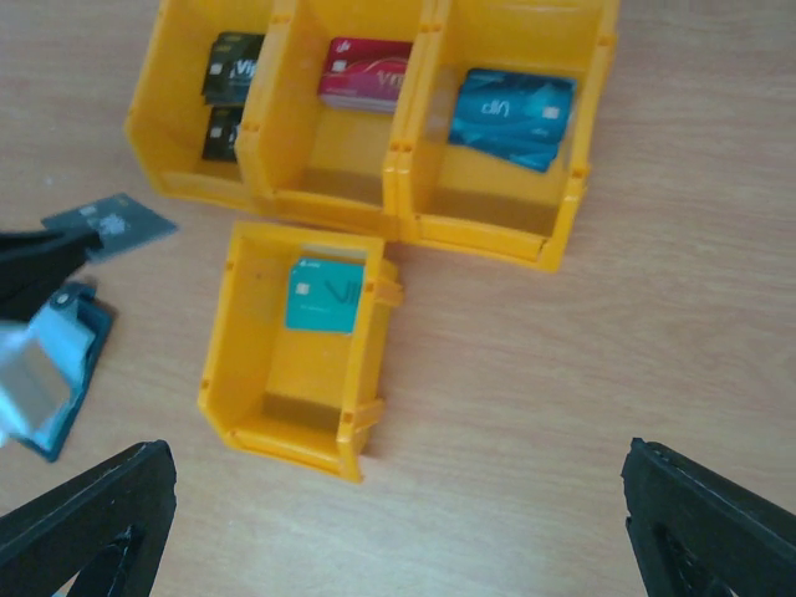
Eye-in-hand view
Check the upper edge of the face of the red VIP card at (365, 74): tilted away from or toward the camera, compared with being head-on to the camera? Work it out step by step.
Normal (right, down, forward): x=-0.26, y=-0.09, z=-0.96
Result: Away
